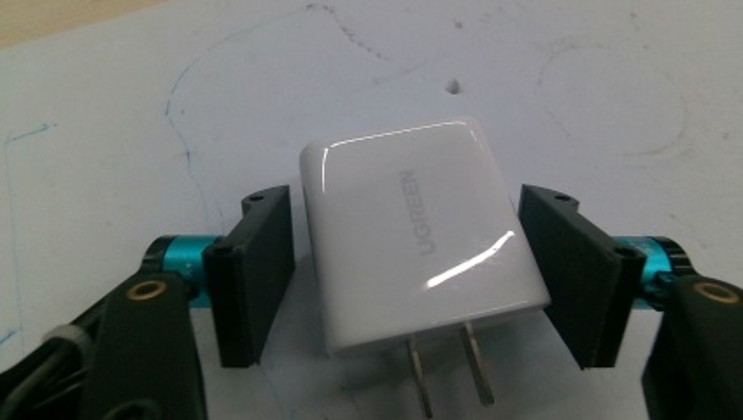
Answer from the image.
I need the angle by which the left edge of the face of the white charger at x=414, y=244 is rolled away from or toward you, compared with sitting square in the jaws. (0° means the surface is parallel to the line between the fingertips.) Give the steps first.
Normal (right, down, forward): (0.00, -0.42, -0.91)
Line between the fingertips: (1.00, 0.00, 0.00)
Result: 0°.

